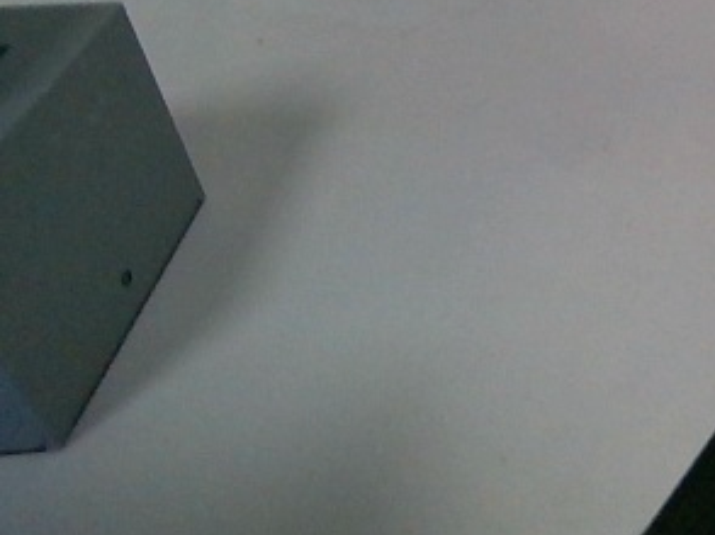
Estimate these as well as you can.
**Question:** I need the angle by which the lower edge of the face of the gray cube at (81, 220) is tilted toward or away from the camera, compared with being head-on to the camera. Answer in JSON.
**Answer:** {"direction": "away", "degrees": 6}

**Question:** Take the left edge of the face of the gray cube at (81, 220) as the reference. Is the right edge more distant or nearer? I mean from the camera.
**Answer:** more distant

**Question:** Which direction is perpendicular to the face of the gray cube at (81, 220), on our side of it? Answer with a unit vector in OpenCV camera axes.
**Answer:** [0.94, 0.04, -0.33]

